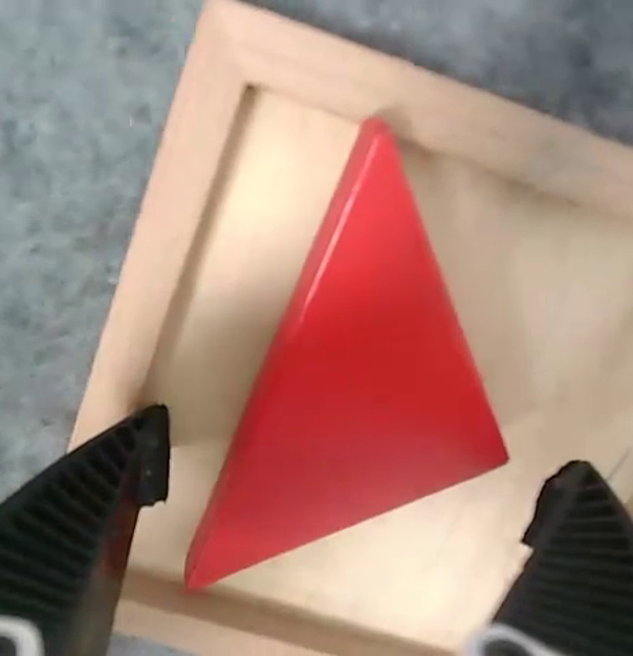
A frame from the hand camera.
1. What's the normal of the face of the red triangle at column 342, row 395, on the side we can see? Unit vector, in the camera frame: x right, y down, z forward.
x=0.15, y=0.37, z=-0.92
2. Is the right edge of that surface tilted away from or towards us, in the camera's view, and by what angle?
12 deg away
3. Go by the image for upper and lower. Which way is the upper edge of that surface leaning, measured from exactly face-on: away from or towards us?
Towards
